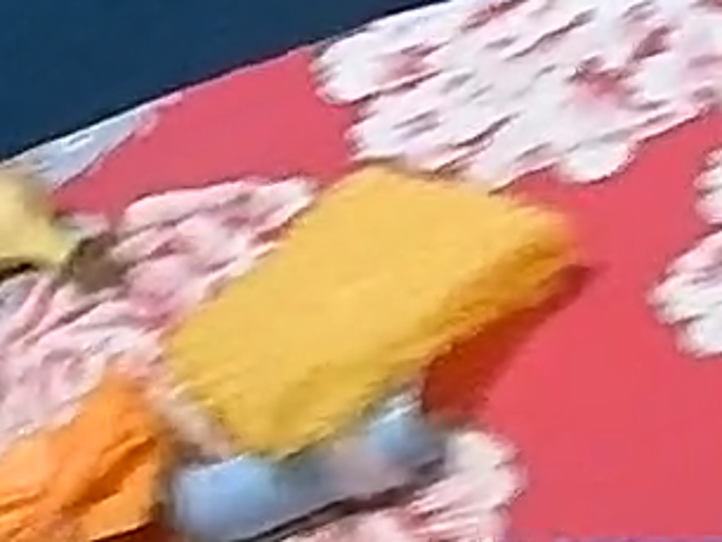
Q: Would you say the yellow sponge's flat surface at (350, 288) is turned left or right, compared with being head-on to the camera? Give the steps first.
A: Normal (right, down, forward): x=-0.42, y=-0.79, z=-0.45
Result: left
